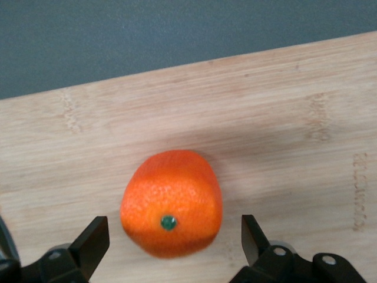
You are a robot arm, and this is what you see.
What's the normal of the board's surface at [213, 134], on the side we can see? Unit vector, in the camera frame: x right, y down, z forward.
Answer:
x=-0.05, y=0.24, z=-0.97
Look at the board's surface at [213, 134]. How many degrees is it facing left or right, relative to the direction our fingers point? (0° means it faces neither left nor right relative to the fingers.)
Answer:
Left by 3 deg
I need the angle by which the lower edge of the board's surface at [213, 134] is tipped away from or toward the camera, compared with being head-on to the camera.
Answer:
Away by 12 deg
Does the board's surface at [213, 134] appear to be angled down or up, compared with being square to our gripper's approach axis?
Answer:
Down
